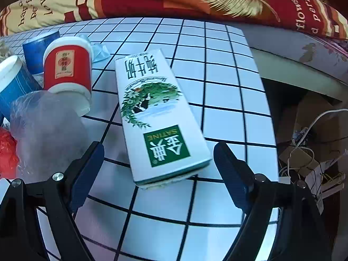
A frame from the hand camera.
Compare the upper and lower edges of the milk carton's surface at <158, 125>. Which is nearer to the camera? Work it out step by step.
Normal (right, down, forward): (-0.01, -0.43, -0.90)
Result: lower
